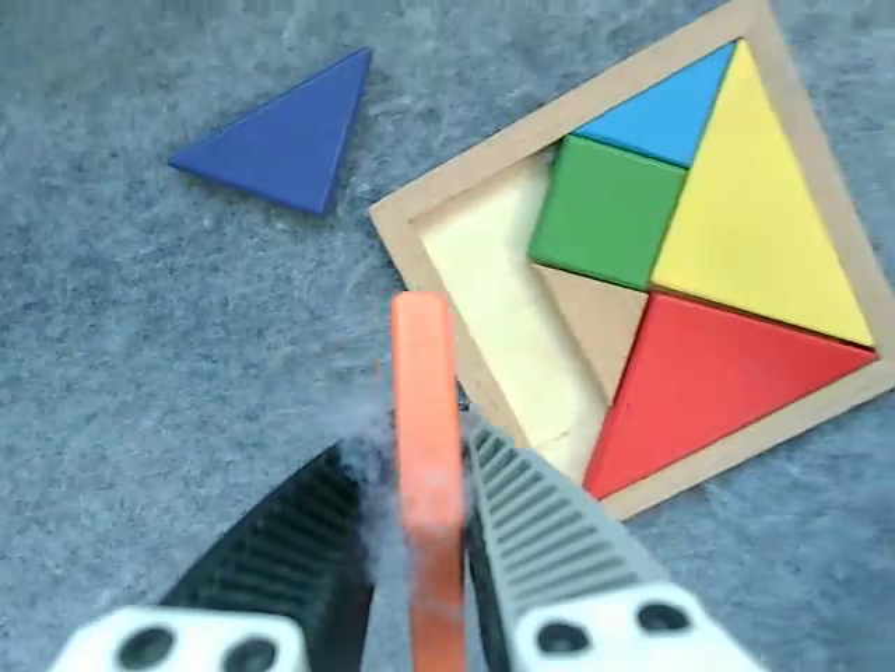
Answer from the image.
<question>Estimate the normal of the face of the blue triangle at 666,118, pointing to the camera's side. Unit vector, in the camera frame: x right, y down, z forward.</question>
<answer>(-0.06, 0.12, -0.99)</answer>
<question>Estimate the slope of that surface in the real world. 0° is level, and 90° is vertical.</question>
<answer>2°</answer>
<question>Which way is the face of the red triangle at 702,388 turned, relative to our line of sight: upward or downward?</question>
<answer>downward</answer>
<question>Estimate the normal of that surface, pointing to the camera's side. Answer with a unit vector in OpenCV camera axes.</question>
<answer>(-0.04, 0.17, -0.98)</answer>
